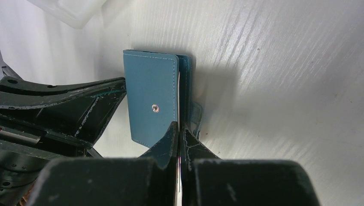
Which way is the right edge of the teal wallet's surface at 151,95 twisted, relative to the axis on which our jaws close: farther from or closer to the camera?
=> Closer.
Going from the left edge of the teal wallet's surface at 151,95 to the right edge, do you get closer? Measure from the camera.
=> Yes.
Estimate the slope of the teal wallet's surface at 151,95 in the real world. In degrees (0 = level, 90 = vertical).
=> 1 degree.
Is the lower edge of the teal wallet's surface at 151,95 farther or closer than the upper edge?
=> Farther.
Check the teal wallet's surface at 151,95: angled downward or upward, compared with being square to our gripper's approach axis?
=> Up.
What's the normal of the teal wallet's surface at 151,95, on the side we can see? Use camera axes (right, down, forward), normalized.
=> [-0.57, 0.31, -0.76]
